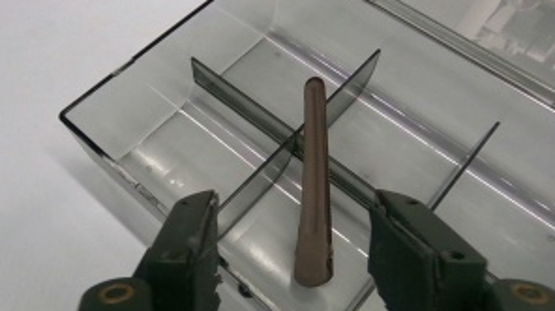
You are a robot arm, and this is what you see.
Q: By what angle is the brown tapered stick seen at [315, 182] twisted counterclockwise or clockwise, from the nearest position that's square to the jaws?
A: 1 deg clockwise
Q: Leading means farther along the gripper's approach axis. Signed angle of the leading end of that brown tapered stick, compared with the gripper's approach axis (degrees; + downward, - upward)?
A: -59
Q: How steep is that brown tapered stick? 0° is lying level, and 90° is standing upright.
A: 11 deg
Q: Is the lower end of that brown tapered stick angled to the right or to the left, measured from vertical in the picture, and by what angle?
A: 0 deg
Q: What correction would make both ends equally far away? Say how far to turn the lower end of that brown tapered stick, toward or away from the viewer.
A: turn it 16 deg away from the viewer
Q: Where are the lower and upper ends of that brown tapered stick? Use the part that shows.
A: [316, 286] and [314, 77]
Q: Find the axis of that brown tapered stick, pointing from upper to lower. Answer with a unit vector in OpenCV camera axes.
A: x=-0.01, y=0.95, z=-0.33
